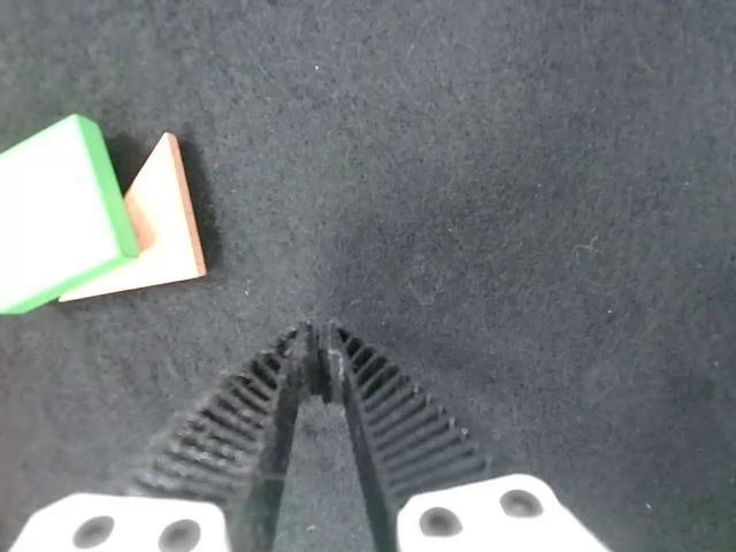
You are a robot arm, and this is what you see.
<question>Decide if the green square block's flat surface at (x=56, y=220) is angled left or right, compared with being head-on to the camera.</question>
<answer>Left</answer>
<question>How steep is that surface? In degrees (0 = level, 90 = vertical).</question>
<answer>13°</answer>
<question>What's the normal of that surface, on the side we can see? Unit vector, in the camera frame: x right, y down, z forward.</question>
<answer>x=-0.17, y=-0.02, z=-0.98</answer>
